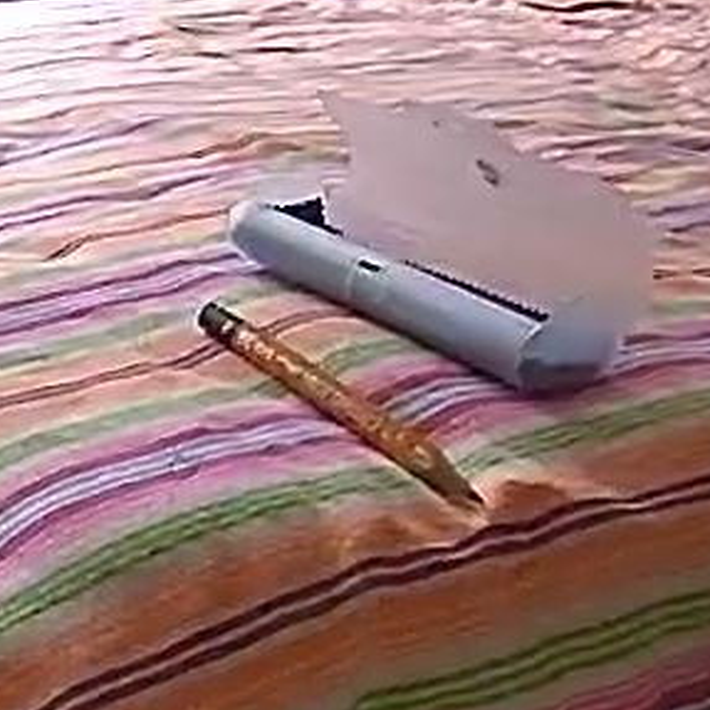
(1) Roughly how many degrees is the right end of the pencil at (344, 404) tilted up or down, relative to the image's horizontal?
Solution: 33 degrees down
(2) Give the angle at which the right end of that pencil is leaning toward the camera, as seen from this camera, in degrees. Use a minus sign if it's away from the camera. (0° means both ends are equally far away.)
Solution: 48
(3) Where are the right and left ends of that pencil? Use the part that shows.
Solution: (483, 501) and (200, 314)
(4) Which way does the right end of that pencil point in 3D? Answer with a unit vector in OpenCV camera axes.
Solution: [0.59, 0.31, -0.74]
